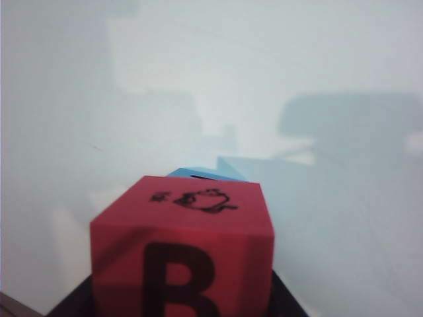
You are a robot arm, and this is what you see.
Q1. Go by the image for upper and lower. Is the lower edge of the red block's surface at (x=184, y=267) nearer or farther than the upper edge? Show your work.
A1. Normal (right, down, forward): x=-0.05, y=0.16, z=-0.99
Result: farther

